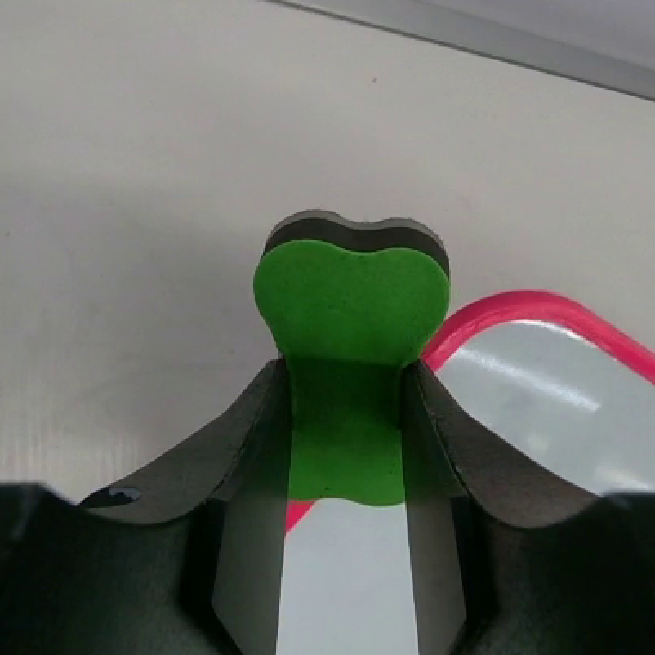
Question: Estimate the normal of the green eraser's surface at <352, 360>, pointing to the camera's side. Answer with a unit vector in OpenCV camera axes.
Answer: (-0.02, 0.52, -0.85)

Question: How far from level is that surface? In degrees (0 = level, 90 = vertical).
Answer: 40 degrees

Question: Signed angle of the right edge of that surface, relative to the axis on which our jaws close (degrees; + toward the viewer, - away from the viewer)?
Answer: -1

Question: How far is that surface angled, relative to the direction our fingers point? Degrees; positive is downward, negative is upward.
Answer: -22

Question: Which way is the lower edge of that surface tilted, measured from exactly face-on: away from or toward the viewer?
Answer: away from the viewer

